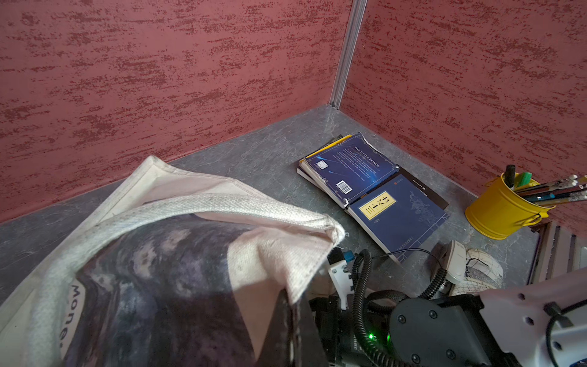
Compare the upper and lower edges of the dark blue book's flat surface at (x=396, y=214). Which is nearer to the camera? Lower.
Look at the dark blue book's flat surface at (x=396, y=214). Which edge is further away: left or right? Right.
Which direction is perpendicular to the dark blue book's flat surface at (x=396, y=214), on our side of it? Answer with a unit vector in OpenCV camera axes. (0.13, -0.65, -0.75)
